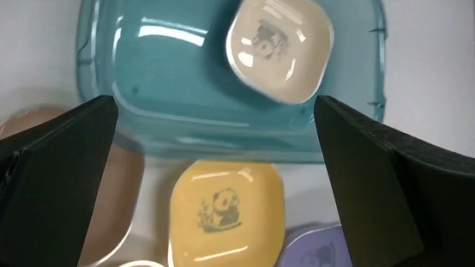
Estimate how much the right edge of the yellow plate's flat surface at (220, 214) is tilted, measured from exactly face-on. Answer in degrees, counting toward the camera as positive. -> -24
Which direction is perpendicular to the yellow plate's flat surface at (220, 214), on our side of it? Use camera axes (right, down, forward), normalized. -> [0.43, 0.06, -0.90]
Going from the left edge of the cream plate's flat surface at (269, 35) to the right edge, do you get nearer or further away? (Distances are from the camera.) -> further away
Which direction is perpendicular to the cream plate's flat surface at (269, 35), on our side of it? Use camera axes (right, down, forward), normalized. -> [0.40, 0.16, -0.90]
